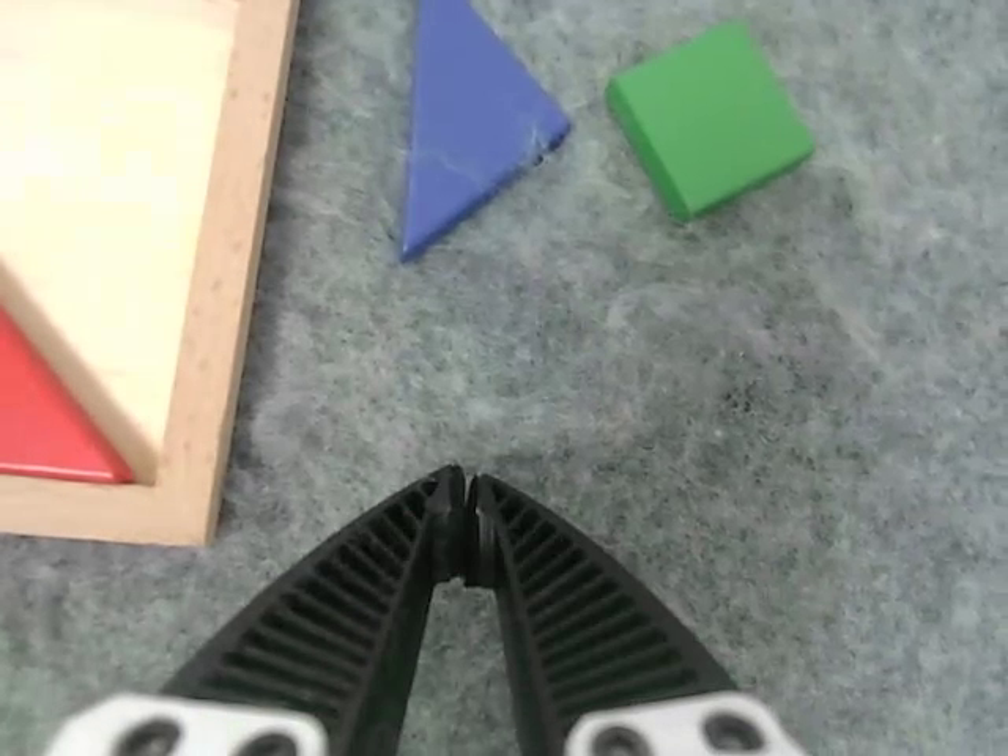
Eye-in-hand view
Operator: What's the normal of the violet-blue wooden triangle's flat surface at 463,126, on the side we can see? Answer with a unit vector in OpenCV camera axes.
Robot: (0.19, -0.13, -0.97)
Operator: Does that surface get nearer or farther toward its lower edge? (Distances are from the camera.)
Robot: nearer
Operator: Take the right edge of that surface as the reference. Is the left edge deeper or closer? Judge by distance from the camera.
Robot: closer
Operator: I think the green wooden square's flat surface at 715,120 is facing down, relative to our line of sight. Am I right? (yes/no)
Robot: no
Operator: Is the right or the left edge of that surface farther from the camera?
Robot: the right edge
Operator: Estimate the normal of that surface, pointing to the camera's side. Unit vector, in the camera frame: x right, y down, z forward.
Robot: (0.16, -0.14, -0.98)
